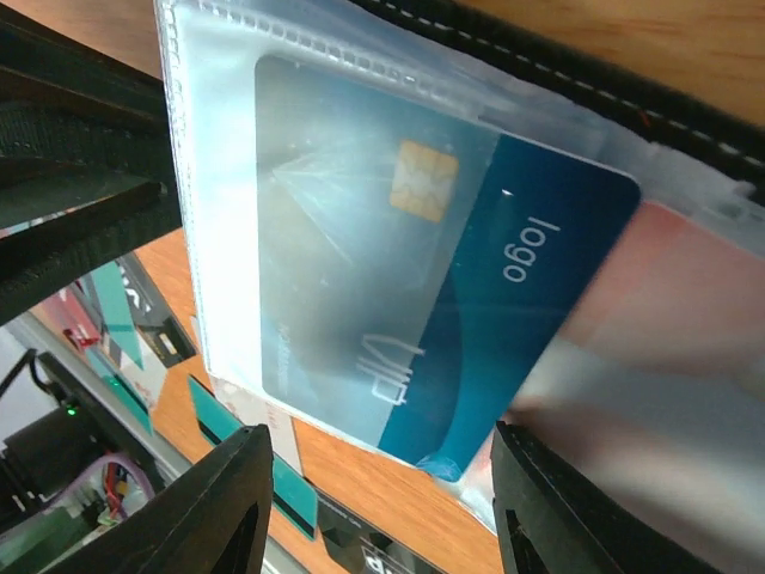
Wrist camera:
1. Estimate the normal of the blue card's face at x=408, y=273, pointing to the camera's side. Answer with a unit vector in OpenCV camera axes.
(-0.43, 0.55, -0.72)
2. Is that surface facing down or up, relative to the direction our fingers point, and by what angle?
11 degrees down.
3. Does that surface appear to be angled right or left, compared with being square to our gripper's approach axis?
Left.
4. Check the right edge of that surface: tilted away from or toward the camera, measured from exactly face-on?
Toward.
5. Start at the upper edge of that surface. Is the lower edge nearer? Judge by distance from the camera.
No.
